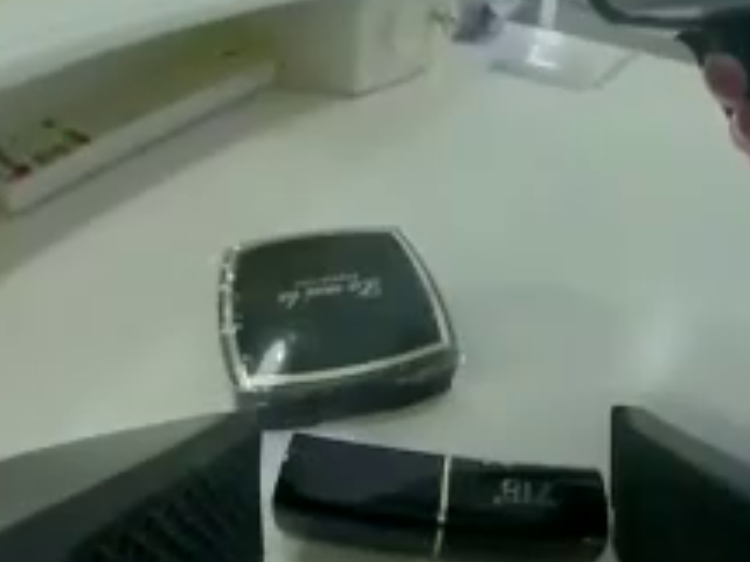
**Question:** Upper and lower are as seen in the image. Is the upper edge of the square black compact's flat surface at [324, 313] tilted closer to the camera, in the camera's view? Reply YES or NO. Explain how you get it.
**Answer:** Normal (right, down, forward): [0.04, -0.72, -0.69]
Result: NO

